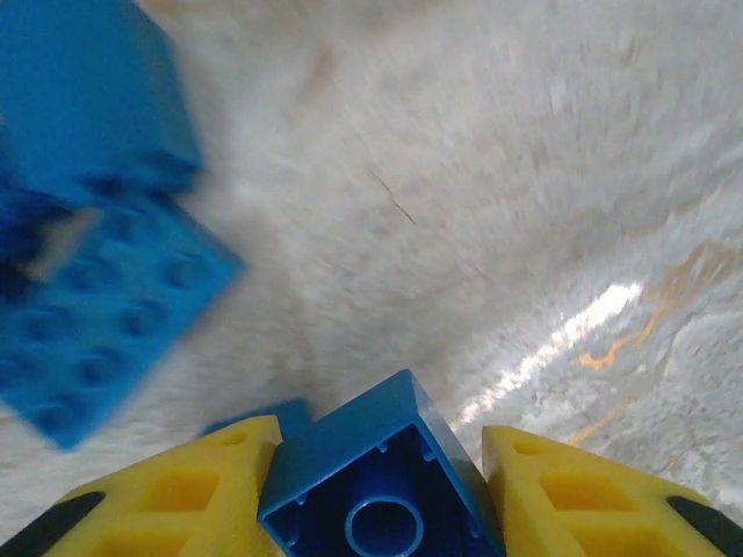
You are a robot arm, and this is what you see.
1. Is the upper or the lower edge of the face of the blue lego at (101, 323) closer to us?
upper
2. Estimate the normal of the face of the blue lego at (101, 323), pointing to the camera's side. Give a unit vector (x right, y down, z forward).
(0.01, 0.08, -1.00)
